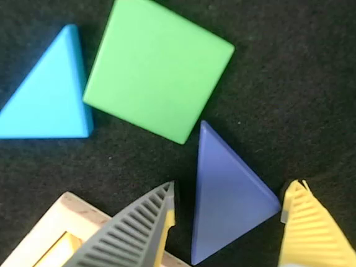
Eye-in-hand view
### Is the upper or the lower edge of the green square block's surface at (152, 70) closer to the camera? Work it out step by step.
Normal (right, down, forward): x=-0.05, y=0.38, z=-0.92
Result: Upper

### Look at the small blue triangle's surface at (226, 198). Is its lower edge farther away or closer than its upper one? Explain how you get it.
Normal (right, down, forward): x=-0.04, y=0.36, z=-0.93
Result: Farther away

